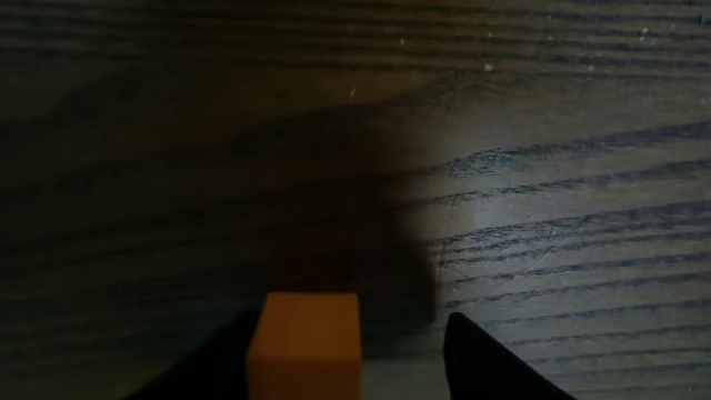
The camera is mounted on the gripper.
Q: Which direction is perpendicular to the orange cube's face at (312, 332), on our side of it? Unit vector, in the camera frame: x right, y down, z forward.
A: (0.01, -0.94, -0.34)
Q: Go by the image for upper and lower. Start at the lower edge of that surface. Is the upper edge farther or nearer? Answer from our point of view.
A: Farther
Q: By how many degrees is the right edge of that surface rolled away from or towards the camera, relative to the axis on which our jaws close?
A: Away from the camera by 1°
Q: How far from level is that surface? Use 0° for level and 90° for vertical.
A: 86°
